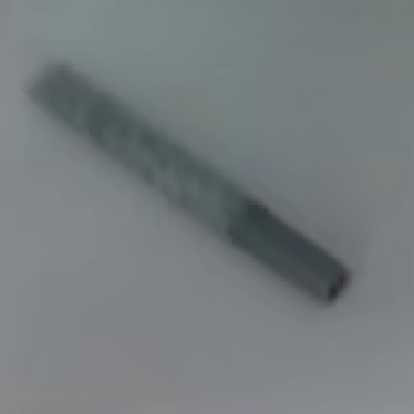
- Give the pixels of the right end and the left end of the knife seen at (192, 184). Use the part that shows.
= (342, 291) and (37, 74)
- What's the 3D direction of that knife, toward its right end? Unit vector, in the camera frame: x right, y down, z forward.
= (0.72, 0.53, -0.45)
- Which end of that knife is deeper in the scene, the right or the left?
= The left end.
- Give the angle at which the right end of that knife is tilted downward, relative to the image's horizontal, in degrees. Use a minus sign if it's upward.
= 35
